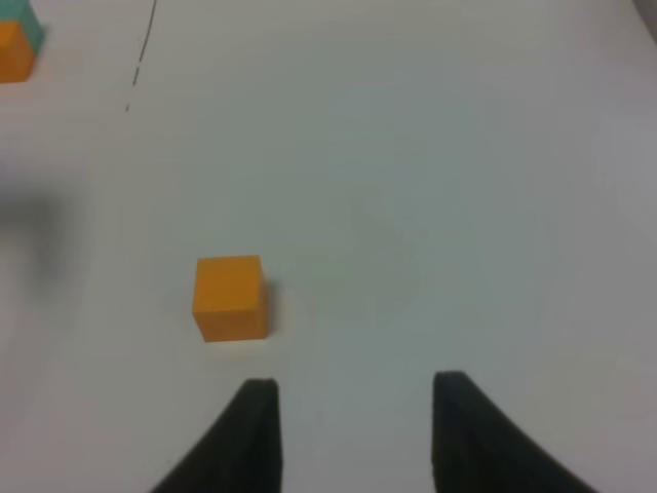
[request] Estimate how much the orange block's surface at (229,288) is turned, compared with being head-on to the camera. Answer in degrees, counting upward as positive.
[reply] 32
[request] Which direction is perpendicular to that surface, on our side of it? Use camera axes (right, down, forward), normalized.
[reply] [-0.03, -0.58, -0.82]
